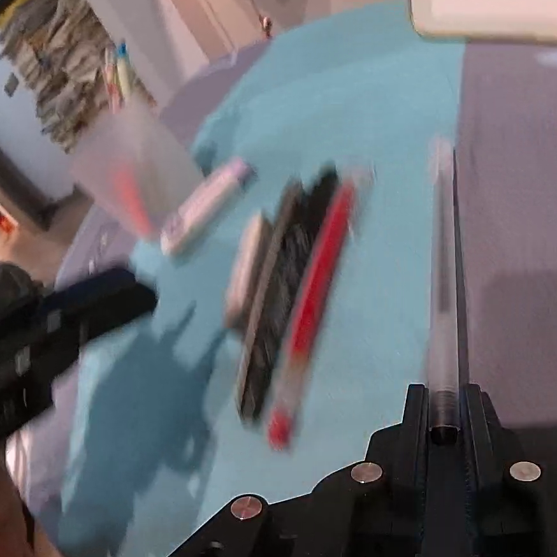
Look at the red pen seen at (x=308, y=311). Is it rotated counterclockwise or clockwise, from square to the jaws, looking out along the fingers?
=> CW
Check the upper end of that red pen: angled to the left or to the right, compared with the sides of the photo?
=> right
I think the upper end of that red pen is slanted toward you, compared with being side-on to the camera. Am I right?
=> no
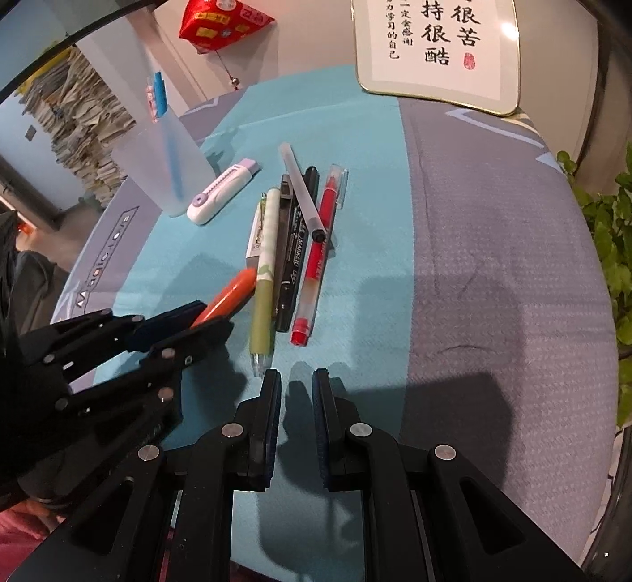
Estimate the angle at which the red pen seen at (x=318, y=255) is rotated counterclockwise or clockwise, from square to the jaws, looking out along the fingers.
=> CW by 16 deg
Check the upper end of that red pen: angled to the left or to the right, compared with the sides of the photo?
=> right
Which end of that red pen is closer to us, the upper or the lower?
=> lower
